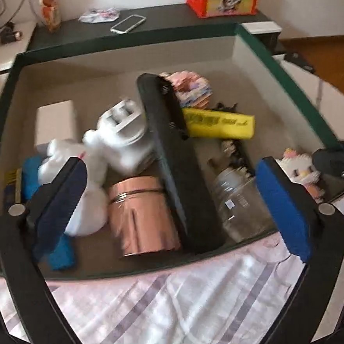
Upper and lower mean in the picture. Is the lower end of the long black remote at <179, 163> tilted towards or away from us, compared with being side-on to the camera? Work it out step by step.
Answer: Ends: lower <208, 252>; upper <151, 72>
Axis, upper to lower (right, down, forward): [0.27, 0.92, -0.28]
Result: Towards us.
